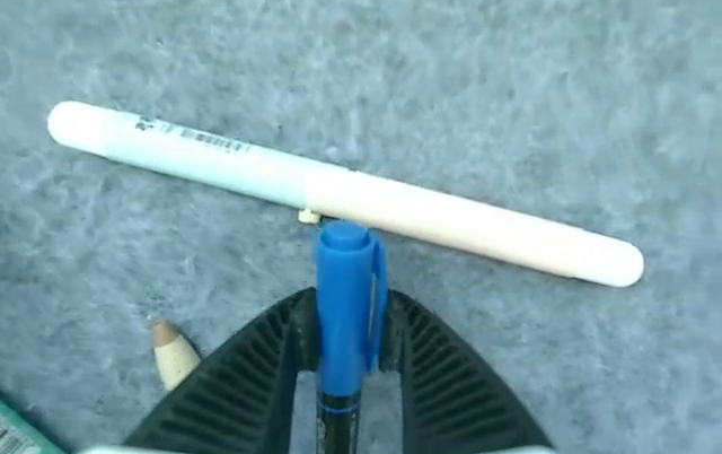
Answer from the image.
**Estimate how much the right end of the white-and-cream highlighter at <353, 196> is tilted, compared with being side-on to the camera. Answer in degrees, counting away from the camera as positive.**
-4

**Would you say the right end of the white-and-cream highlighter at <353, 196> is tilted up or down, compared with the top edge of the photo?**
Down.

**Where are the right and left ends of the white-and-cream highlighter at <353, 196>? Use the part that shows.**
<642, 273> and <49, 114>

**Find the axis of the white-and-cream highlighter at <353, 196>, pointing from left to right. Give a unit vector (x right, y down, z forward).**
(0.97, 0.26, -0.02)

